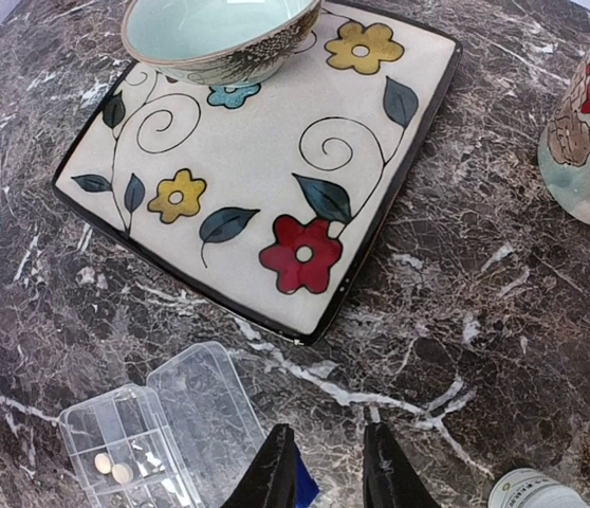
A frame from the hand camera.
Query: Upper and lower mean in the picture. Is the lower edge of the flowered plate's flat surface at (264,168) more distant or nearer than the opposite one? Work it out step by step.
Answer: Normal (right, down, forward): x=-0.18, y=-0.30, z=-0.94
Result: Nearer.
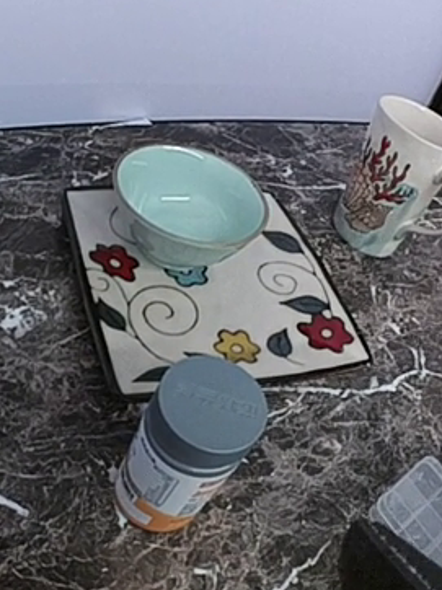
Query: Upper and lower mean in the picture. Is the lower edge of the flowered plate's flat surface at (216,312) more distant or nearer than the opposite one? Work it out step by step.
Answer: Normal (right, down, forward): x=0.31, y=-0.67, z=-0.67
Result: Nearer.
